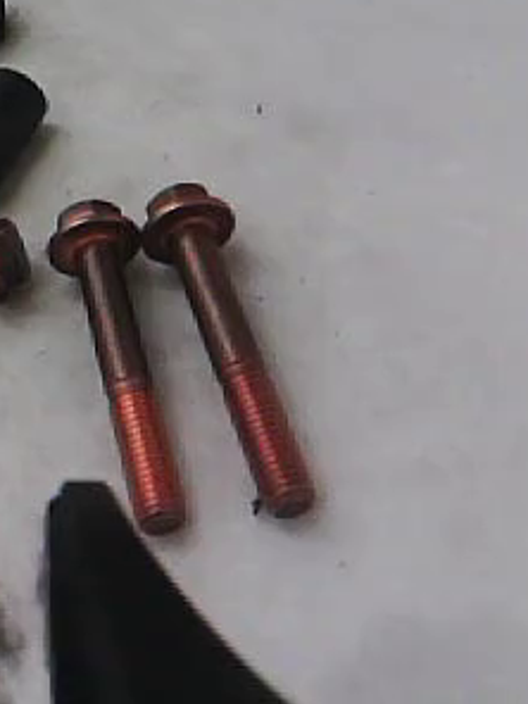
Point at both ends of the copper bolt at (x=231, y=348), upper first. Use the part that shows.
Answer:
(x=169, y=186) and (x=296, y=516)
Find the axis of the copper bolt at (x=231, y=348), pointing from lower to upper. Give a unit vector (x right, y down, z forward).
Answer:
(-0.31, -0.79, 0.52)
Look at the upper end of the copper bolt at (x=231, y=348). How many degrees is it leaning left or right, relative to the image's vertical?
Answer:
left by 21°
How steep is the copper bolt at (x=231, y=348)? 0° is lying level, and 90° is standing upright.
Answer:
3°
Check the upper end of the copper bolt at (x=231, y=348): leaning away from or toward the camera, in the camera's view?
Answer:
away
